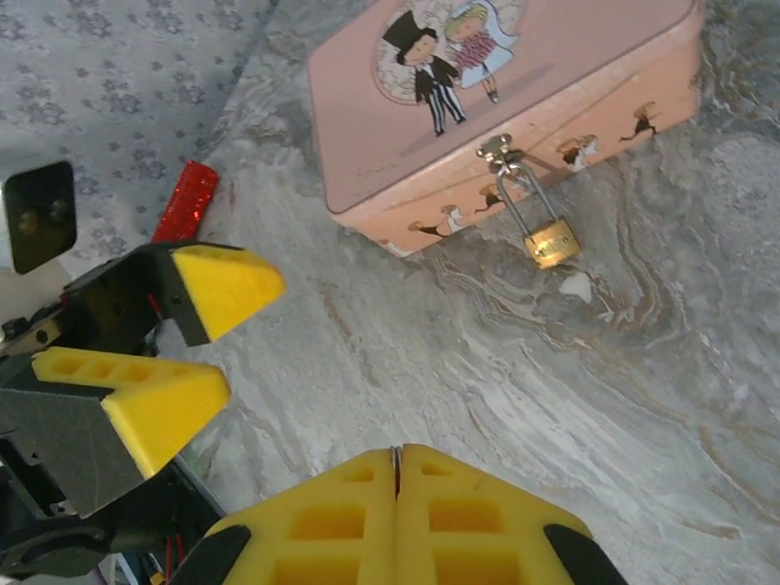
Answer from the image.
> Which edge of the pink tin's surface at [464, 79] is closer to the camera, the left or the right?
the right edge
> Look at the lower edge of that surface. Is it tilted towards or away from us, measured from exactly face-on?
towards us
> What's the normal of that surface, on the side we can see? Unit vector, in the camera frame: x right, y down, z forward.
x=-0.54, y=-0.28, z=-0.79
